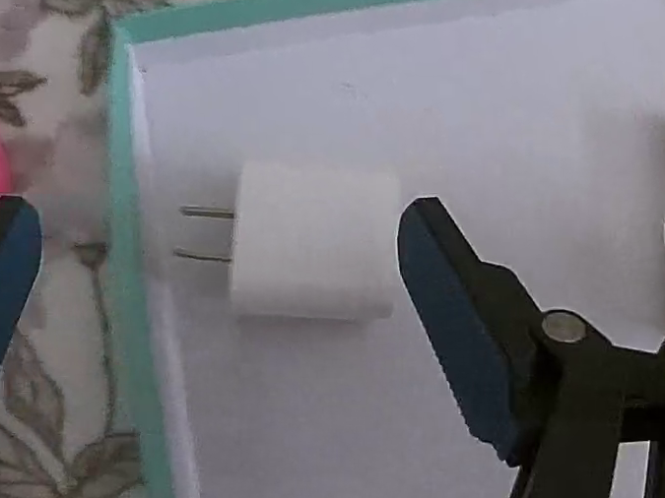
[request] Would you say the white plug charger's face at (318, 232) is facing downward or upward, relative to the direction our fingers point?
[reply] up
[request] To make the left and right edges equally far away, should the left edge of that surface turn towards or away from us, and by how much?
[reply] turn it away from us by 7 degrees
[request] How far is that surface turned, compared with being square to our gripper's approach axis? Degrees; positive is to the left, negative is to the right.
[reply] 5
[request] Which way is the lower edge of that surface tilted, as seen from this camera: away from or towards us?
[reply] towards
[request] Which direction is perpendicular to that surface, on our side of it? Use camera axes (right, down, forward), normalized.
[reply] [0.14, -0.14, -0.98]
